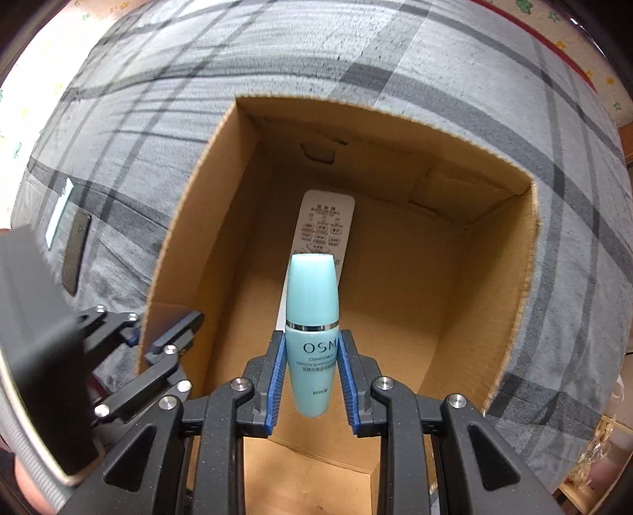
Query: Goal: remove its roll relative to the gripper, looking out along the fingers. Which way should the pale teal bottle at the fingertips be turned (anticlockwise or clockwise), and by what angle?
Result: Turn it 1° anticlockwise
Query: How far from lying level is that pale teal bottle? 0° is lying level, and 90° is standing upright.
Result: 14°
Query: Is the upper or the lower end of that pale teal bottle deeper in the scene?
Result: Lower
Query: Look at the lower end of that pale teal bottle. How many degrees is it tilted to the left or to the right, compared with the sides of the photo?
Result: 1° left
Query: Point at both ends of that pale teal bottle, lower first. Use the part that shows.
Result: x=311, y=416 and x=314, y=254
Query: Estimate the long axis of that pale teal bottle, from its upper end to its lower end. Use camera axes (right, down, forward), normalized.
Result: (-0.02, 0.99, 0.10)
